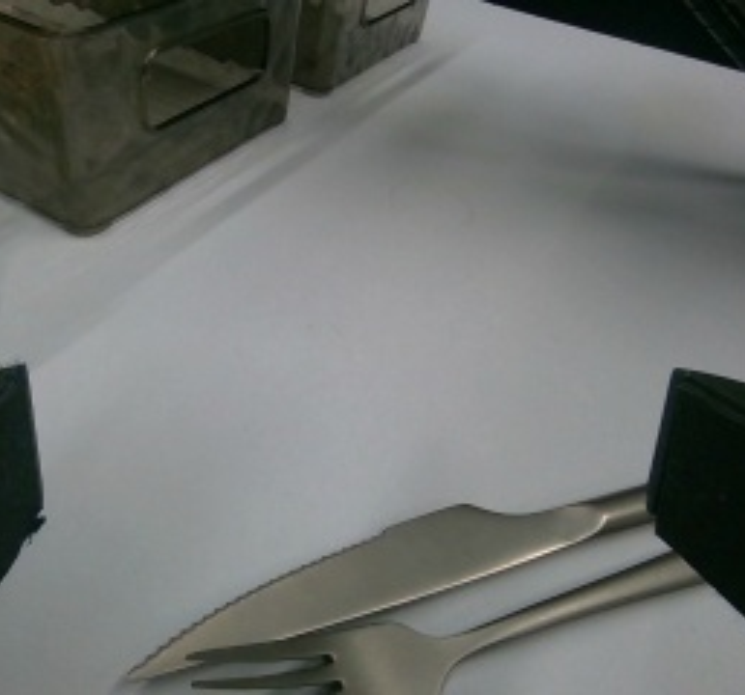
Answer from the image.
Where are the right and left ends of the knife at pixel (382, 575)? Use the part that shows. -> (646, 493) and (124, 654)
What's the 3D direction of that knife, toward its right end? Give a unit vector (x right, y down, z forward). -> x=0.88, y=-0.16, z=0.44
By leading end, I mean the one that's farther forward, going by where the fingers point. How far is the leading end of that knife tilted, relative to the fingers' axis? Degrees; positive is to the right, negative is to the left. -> 69
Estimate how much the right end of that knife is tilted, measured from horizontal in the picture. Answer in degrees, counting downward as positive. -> -17
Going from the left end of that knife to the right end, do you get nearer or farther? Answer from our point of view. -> Farther
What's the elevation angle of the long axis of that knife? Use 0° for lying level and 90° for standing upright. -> 0 deg
